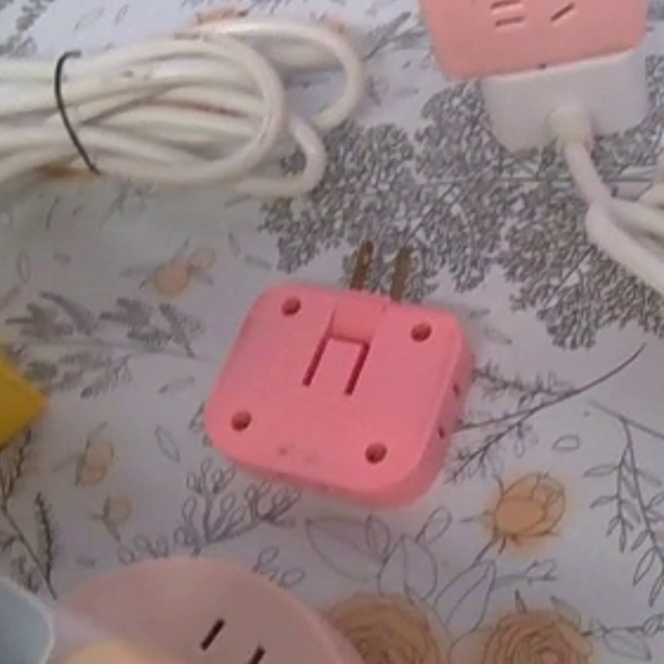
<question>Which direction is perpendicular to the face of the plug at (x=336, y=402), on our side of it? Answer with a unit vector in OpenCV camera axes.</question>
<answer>(-0.31, -0.48, -0.82)</answer>
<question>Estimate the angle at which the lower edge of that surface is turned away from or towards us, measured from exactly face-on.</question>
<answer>Towards us by 26 degrees.</answer>
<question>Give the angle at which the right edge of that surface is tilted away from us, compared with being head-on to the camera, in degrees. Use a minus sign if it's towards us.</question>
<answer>-20</answer>
